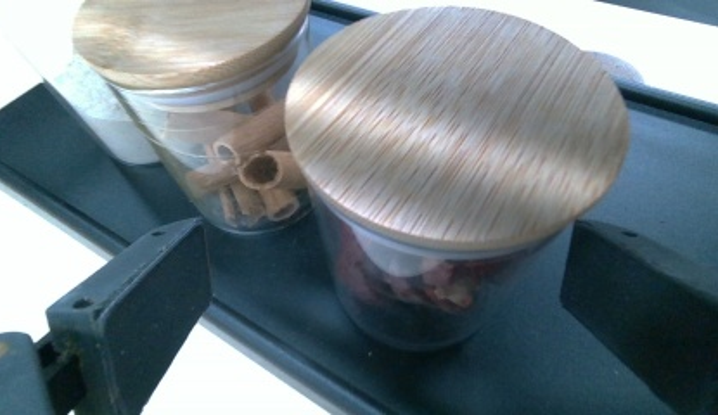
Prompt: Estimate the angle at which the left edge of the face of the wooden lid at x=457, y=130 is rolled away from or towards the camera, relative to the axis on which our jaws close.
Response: 3° away

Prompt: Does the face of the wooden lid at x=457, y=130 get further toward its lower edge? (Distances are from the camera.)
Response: no

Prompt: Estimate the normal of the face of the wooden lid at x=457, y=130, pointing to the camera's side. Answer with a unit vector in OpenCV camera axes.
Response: [-0.03, -0.53, -0.85]

